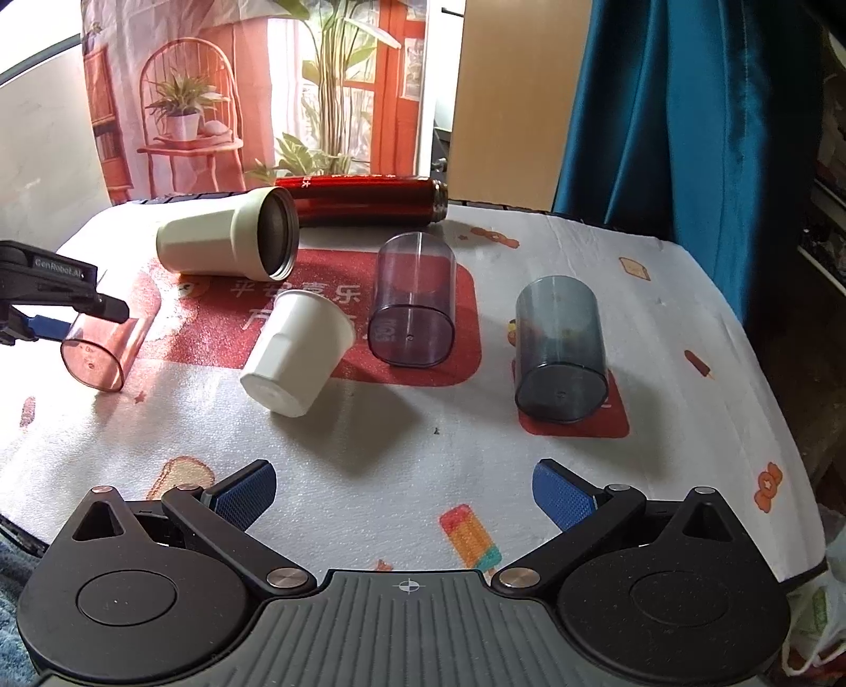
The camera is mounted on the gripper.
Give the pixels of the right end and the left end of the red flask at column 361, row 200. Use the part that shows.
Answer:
column 447, row 204 and column 274, row 202
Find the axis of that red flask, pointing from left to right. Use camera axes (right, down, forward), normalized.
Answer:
(0.99, 0.03, 0.11)
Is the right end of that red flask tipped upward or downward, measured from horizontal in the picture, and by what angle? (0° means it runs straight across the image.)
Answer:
1° downward
